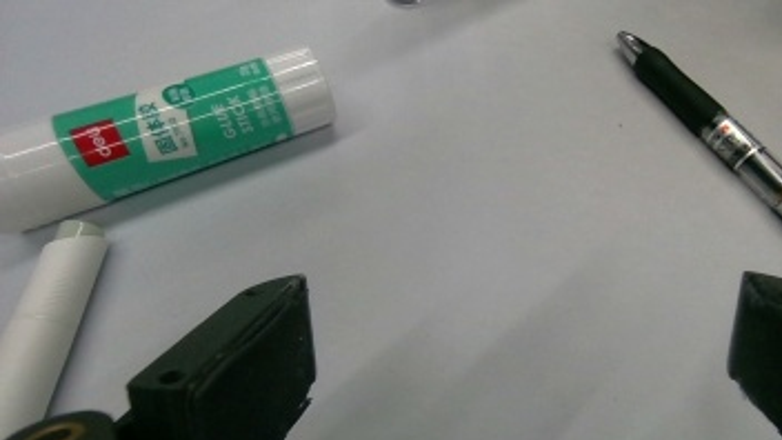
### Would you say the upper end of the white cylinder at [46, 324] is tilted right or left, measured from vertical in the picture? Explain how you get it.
Ends: upper [80, 222]; lower [6, 438]
Result: right

